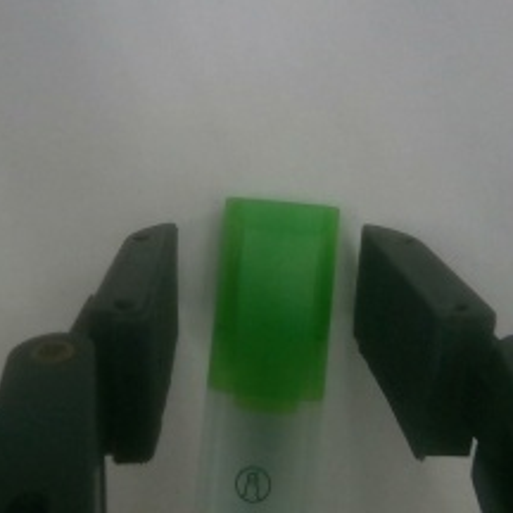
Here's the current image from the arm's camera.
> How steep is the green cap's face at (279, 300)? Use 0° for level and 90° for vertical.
6°.
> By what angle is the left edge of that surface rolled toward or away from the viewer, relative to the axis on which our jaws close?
5° away from the viewer.
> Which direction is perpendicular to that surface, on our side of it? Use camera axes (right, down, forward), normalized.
[-0.02, -0.07, -1.00]
